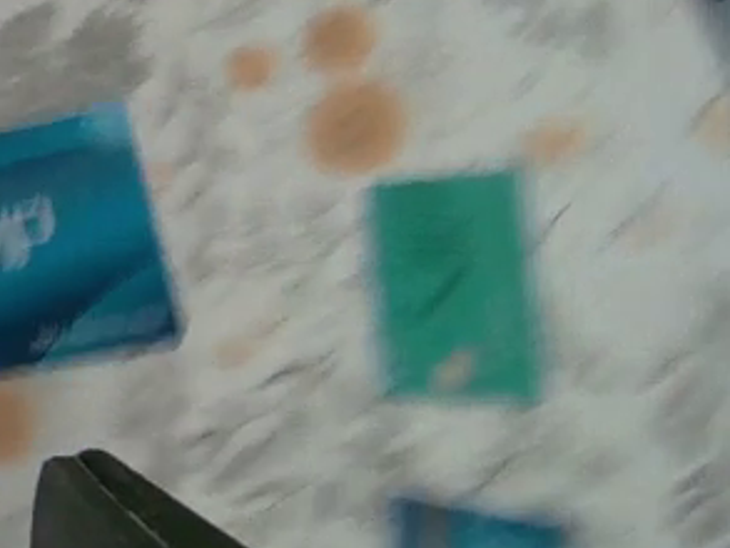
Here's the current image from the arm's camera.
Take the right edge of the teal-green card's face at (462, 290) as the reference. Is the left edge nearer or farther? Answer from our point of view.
Farther.

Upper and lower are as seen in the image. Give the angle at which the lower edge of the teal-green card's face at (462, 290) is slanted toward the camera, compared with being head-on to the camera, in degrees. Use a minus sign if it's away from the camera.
8

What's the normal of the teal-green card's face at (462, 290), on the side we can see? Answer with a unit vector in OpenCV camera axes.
x=-0.39, y=-0.14, z=-0.91

